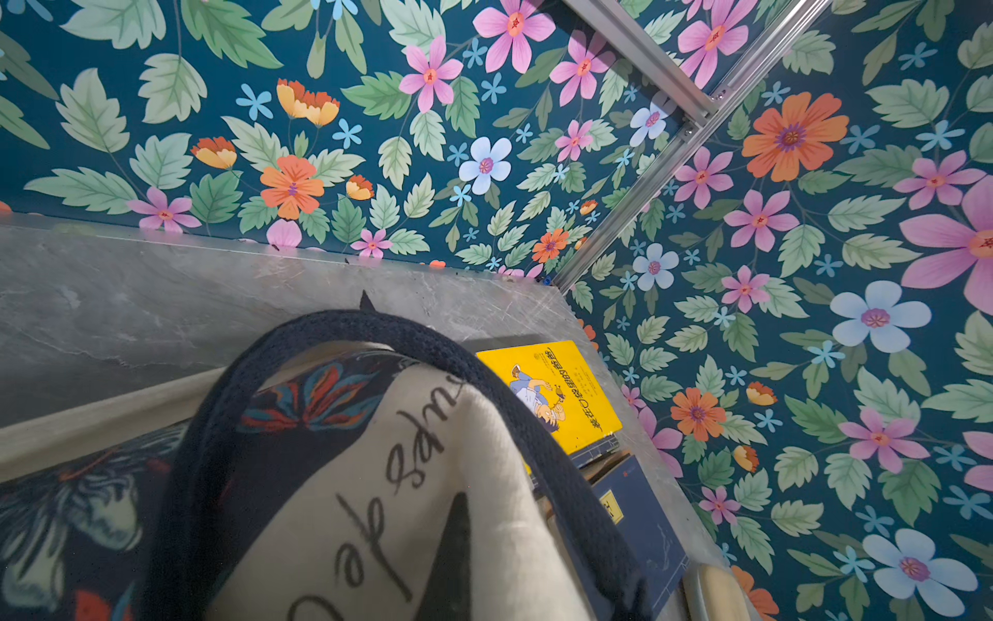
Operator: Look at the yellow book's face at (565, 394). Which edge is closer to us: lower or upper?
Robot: lower
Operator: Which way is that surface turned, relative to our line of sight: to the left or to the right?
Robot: right
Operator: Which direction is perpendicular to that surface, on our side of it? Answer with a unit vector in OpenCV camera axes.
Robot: x=0.51, y=-0.58, z=-0.64
